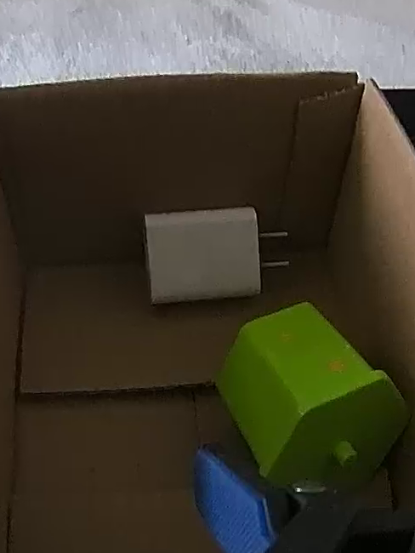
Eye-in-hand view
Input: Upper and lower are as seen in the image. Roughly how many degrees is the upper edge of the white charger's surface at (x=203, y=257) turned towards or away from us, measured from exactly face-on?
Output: towards by 5°
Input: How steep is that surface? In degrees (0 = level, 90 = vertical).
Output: 49°
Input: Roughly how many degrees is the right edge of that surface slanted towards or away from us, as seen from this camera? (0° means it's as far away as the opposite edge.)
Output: away by 7°
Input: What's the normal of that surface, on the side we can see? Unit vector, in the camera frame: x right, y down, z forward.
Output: (0.12, 0.12, -0.98)
